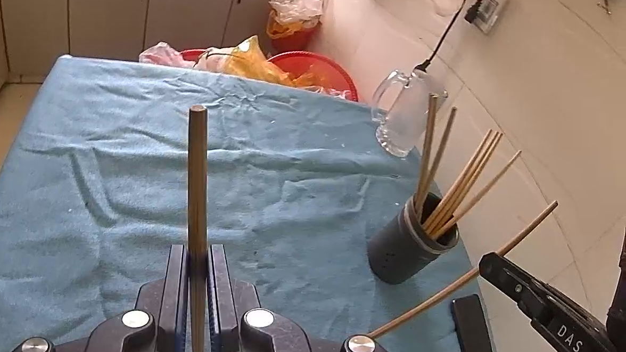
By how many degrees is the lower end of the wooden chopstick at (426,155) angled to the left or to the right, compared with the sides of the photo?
left by 8 degrees
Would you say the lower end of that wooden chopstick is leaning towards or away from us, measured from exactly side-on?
away
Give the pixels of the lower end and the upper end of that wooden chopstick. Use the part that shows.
(415,215) and (432,94)
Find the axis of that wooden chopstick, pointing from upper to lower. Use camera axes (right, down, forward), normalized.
x=0.00, y=0.87, z=0.50
